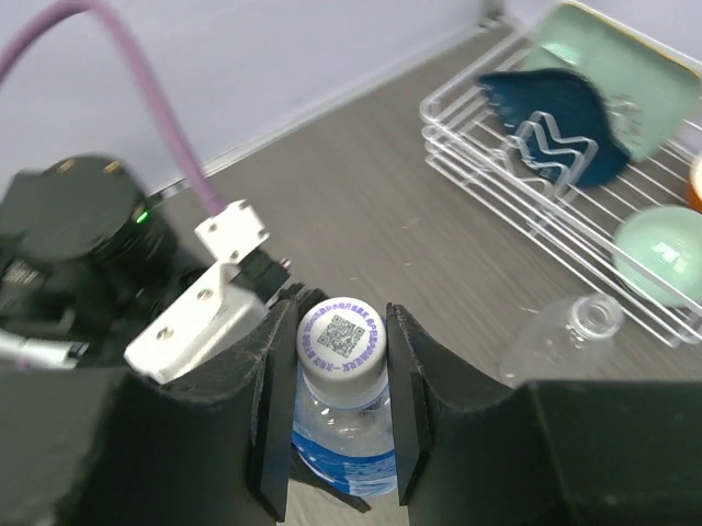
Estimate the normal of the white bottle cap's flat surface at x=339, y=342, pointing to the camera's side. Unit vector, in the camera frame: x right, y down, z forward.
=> (-0.04, -0.52, -0.85)
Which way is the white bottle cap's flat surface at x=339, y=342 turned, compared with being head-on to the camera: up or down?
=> up
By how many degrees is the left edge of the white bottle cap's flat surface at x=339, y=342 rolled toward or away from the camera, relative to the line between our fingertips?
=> away by 2°
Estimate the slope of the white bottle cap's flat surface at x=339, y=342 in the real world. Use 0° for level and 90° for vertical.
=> 7°
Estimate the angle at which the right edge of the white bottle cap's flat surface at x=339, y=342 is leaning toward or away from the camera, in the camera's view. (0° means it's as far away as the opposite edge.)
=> toward by 4°
